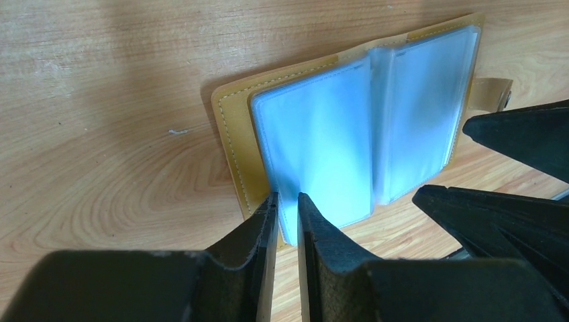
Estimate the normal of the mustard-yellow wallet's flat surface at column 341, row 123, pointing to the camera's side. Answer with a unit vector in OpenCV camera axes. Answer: x=0.40, y=0.41, z=-0.82
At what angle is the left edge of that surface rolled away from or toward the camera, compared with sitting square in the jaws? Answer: Toward by 24 deg
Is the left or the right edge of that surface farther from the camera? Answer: Right
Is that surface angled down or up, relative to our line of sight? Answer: Down
